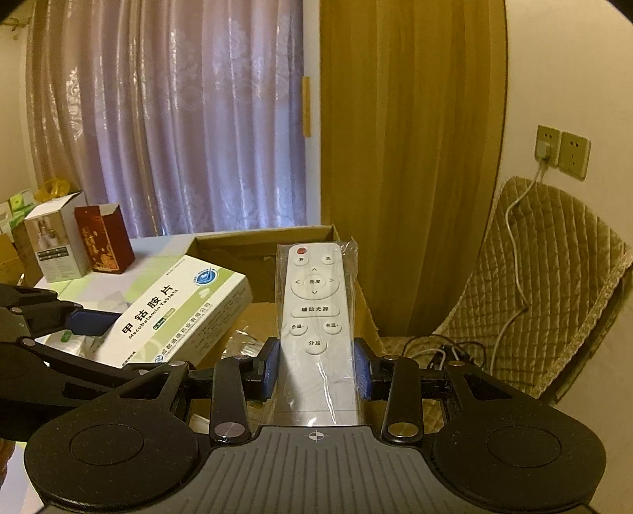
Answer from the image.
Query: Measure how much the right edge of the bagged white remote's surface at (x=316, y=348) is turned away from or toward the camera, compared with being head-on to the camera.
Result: Toward the camera by 6 deg
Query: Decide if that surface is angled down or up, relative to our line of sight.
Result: Up
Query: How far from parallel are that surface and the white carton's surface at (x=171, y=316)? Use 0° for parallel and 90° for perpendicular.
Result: 1 deg
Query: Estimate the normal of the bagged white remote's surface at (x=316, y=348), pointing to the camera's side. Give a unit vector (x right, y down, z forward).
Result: x=-0.09, y=-0.76, z=-0.64
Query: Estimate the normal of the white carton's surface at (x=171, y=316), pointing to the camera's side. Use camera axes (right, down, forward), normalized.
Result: x=-0.11, y=-0.77, z=-0.63
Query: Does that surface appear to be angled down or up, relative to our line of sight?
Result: Up
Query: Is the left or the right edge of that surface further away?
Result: The left edge
